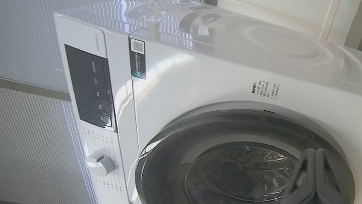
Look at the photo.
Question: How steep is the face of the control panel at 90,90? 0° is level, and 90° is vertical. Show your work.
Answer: Normal (right, down, forward): (-0.48, 0.42, -0.77)
Up: (-0.93, -0.21, 0.30)
Result: 82°.

